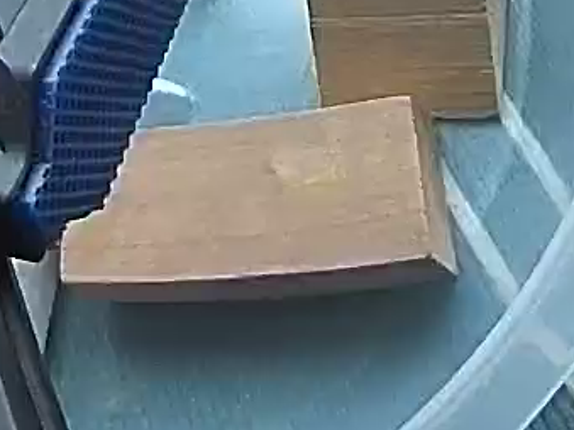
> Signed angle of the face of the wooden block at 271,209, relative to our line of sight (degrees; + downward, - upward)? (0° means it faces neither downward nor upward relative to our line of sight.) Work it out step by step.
Normal (right, down, forward): x=-0.36, y=-0.27, z=-0.89
Result: -17
